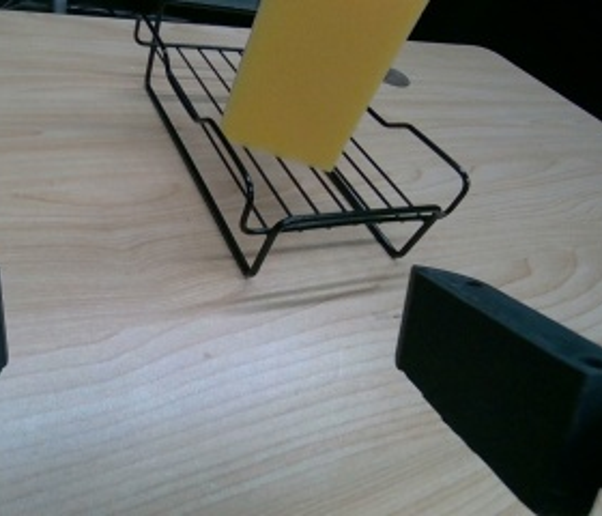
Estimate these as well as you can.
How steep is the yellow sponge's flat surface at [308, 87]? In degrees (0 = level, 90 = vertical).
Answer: 87 deg
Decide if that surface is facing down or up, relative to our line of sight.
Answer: down
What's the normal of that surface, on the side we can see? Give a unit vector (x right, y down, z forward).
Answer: [0.06, 0.68, -0.73]
